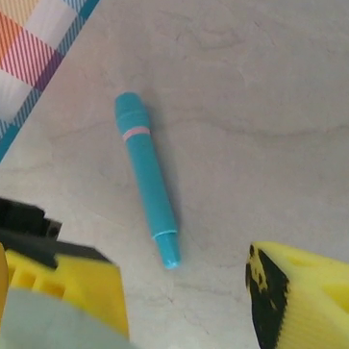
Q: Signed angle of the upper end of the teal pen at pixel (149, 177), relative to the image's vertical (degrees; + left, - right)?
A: 16
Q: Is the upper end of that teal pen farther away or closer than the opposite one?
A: farther away
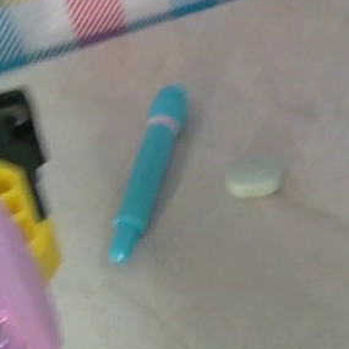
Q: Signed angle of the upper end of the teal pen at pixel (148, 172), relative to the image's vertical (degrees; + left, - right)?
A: -18
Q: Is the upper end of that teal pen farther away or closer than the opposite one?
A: farther away
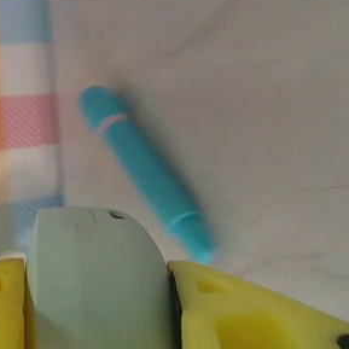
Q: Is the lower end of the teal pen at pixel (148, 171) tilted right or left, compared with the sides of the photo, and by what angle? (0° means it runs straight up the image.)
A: 34 degrees right
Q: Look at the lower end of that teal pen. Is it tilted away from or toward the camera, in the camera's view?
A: toward the camera
